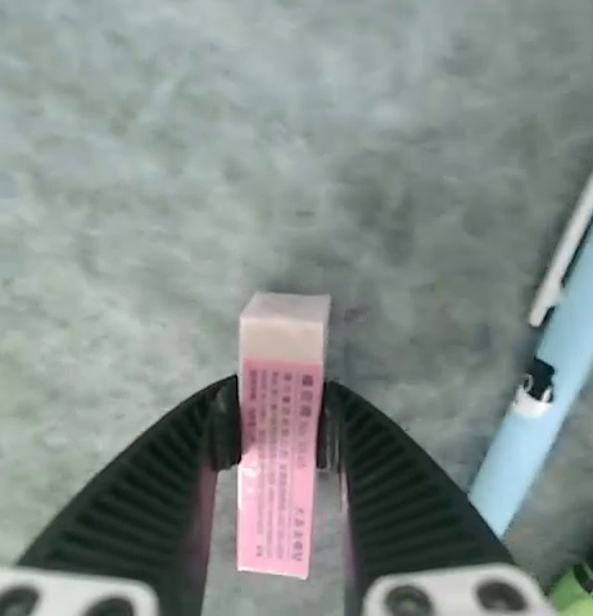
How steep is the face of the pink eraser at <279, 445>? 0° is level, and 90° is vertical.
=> 4 degrees
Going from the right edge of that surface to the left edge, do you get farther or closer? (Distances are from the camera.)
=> farther
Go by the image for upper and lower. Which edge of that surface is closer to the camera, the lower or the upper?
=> the upper edge
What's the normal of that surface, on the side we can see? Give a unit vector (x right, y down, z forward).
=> (-0.14, 0.40, -0.91)
